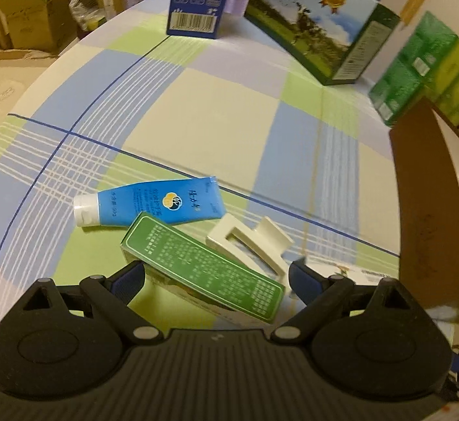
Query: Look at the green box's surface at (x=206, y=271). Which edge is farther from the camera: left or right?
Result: Right.
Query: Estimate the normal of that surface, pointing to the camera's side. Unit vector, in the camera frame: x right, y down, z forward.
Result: x=0.24, y=-0.35, z=-0.90
